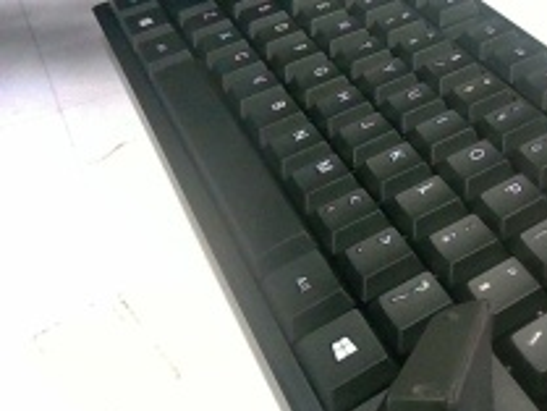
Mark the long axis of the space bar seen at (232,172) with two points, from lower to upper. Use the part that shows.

(286,264) and (170,67)

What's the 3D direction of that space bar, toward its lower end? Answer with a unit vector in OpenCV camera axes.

[0.29, 0.53, -0.80]

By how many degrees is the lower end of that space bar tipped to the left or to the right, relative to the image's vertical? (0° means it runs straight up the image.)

30 degrees right.

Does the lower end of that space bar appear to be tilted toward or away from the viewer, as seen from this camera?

Toward.

